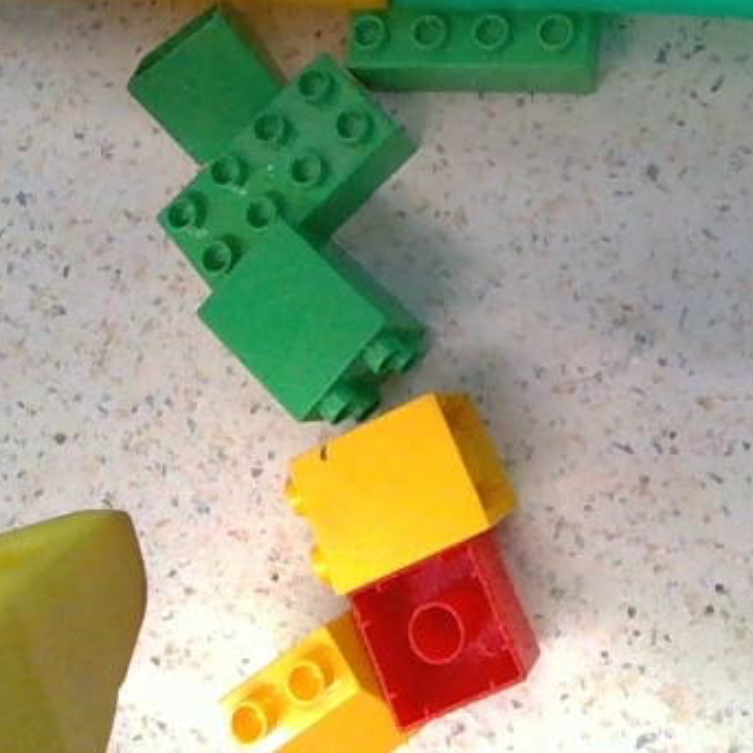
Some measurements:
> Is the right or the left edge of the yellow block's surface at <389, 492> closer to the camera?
Right
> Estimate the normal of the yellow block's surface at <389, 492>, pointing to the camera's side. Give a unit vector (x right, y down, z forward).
x=-0.33, y=-0.03, z=-0.94
